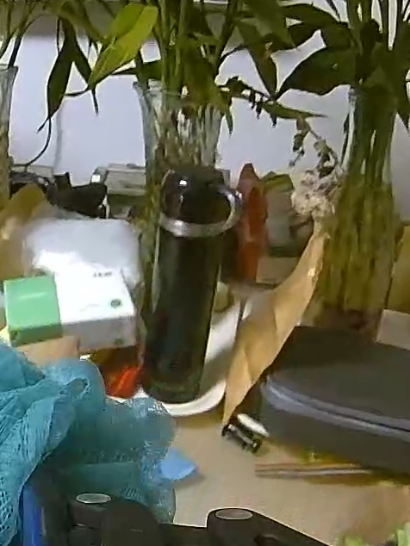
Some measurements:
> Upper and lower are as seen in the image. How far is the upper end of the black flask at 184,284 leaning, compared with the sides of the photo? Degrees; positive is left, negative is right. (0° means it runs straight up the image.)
-8
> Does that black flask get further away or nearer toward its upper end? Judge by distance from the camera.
Nearer
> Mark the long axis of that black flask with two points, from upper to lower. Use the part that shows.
198,166 and 165,402
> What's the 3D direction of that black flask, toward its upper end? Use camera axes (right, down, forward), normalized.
(0.14, -0.88, -0.45)
